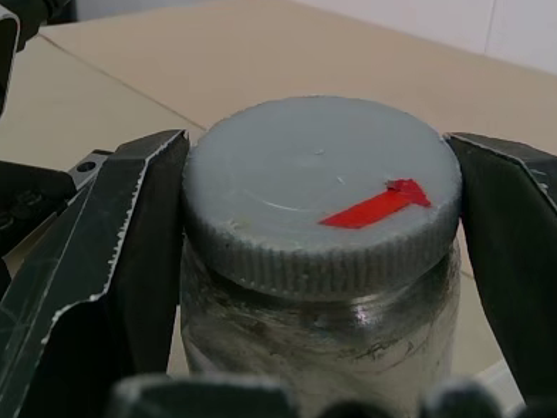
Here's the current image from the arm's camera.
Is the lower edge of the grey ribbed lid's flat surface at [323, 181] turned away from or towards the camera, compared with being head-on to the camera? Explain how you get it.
Normal (right, down, forward): [-0.03, -0.78, -0.63]
Result: towards
